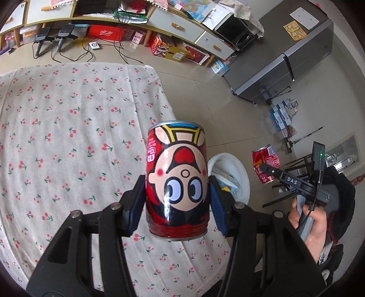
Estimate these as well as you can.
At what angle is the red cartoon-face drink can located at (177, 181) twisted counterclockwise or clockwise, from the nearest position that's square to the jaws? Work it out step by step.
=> Ends: upper (175, 120); lower (179, 240)
Axis, lower to upper (right, down, forward): (-0.04, -0.96, 0.26)
Fingers: (-0.05, -0.30, 0.95)
Result: Counterclockwise by 2°.
